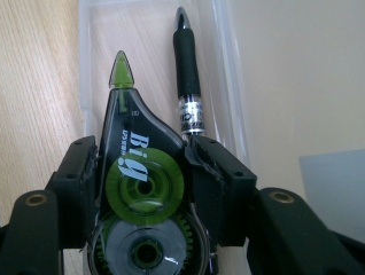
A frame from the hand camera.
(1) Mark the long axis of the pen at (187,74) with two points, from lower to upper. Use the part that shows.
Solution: (192,135) and (180,7)
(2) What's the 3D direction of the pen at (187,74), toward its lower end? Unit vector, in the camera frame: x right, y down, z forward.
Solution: (0.08, 0.98, -0.21)
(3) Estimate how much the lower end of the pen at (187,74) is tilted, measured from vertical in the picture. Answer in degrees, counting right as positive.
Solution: 5
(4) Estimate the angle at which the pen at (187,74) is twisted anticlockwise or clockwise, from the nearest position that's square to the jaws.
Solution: Anticlockwise by 2 degrees
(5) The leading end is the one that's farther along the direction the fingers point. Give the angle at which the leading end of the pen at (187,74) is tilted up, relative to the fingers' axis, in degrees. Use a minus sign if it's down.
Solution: 59
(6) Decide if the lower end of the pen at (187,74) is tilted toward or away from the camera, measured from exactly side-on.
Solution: Toward the camera
